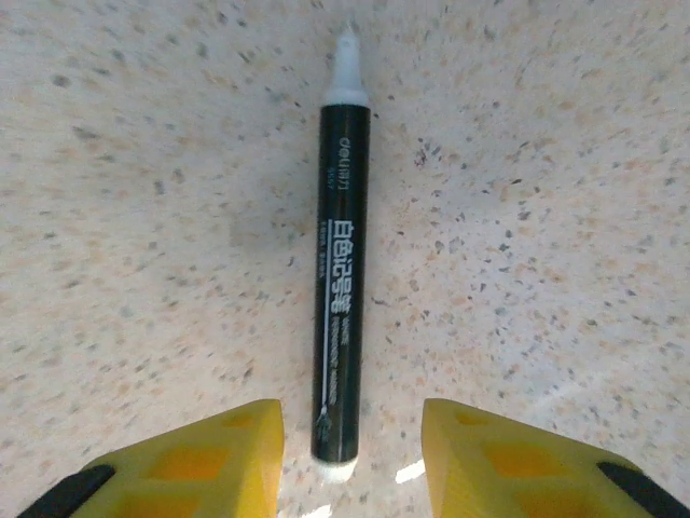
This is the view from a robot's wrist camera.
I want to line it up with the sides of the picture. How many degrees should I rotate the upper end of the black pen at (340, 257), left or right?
Turn it left by 2 deg.
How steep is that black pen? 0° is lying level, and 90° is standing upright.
3 deg.
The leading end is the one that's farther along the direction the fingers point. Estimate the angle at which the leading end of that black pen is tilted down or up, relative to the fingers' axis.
Up by 69 deg.
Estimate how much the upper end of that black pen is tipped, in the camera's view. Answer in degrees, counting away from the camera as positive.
-6
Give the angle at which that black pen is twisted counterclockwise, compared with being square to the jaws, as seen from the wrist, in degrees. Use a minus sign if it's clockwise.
-3
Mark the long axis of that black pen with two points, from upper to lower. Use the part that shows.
(348, 30) and (333, 480)
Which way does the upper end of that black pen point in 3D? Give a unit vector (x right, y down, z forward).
(0.03, -1.00, -0.08)
